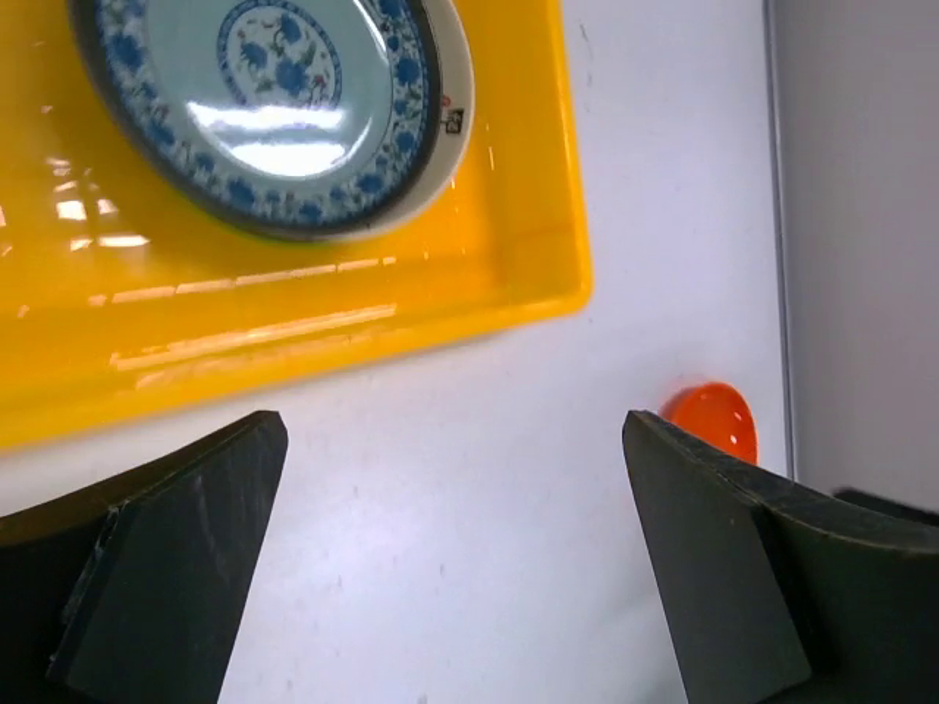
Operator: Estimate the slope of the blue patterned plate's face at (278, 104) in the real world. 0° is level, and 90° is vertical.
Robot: 1 degree
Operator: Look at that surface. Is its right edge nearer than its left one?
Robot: no
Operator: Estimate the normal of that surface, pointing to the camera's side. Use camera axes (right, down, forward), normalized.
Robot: x=0.59, y=0.04, z=-0.81
